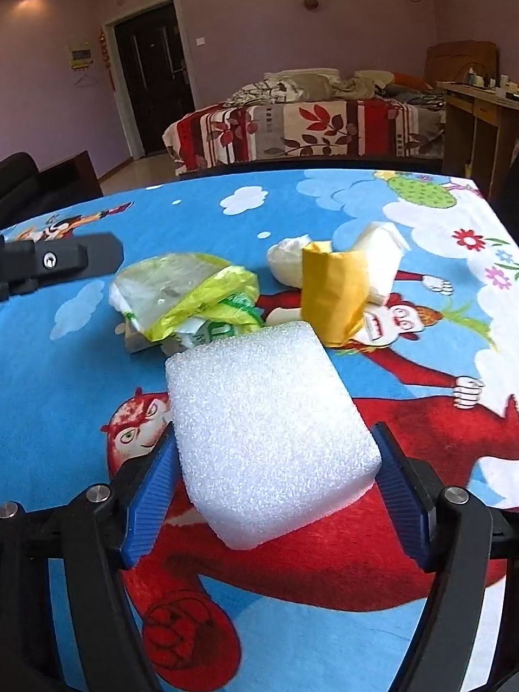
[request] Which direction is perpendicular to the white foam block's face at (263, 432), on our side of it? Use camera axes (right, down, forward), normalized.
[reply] x=-0.10, y=-0.63, z=-0.77
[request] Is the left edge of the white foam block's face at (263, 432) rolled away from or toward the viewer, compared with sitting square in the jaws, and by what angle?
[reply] 4° away
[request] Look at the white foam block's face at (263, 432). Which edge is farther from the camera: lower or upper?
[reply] Upper
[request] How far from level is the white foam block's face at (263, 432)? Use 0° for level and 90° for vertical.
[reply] 6°
